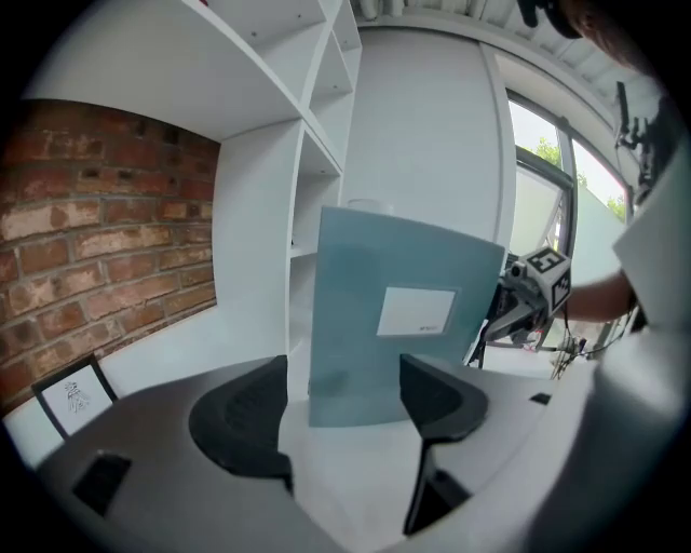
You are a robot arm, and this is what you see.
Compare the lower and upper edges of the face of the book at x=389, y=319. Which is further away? Lower.
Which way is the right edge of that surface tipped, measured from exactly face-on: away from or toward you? Away.
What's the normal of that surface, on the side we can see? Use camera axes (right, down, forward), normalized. [0.11, 0.29, -0.95]
